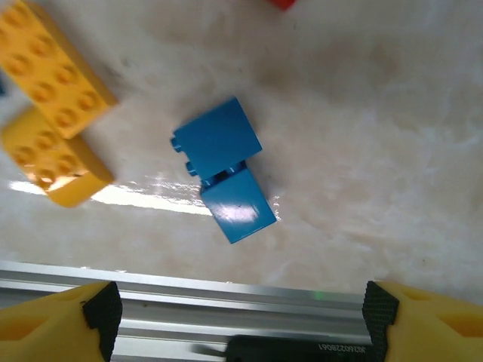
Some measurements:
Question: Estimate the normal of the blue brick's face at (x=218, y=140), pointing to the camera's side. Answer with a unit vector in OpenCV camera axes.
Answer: [0.04, 0.27, -0.96]

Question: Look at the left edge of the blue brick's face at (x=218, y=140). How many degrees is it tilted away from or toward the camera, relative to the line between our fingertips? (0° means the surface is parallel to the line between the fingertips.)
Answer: 2° toward

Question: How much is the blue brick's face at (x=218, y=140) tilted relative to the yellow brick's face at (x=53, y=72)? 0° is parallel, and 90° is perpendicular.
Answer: 3°

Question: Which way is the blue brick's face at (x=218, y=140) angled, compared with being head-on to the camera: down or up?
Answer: Down

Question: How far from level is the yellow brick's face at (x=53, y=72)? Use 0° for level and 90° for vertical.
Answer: 2°

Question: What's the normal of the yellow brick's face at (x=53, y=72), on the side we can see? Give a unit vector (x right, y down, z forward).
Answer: [0.09, 0.30, -0.95]

